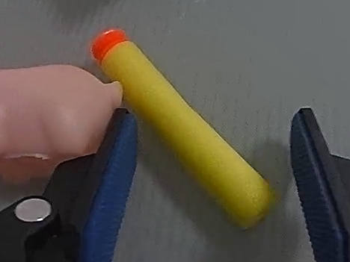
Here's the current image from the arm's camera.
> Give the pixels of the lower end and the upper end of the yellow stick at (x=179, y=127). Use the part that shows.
(x=263, y=217) and (x=99, y=34)
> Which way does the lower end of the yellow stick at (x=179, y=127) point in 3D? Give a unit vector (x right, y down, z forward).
[0.62, 0.71, -0.34]
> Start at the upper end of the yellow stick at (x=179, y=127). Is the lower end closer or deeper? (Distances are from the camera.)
closer
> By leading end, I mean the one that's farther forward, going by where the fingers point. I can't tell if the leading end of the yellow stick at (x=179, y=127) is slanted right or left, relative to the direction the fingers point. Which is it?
left
